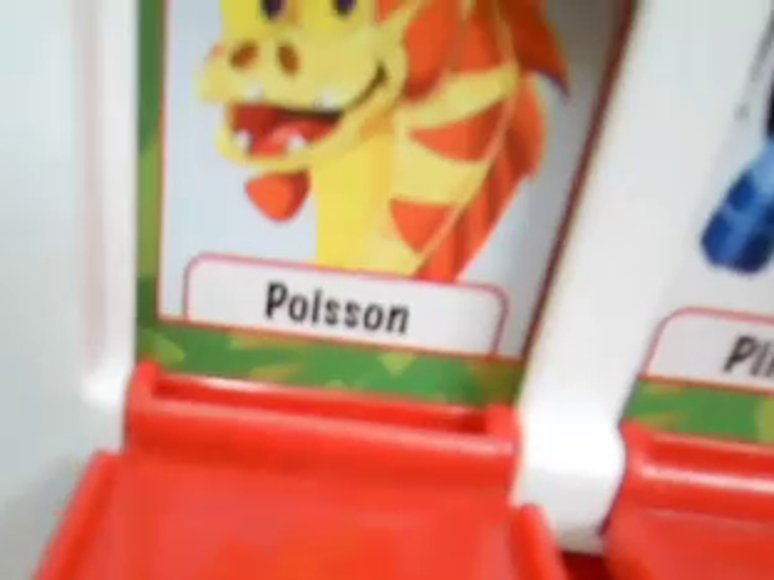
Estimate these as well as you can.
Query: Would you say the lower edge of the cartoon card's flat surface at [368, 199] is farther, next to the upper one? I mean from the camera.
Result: Yes.
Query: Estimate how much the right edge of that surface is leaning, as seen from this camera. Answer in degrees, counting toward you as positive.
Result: -3
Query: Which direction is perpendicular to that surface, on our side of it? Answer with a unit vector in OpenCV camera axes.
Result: [0.07, 0.29, -0.95]
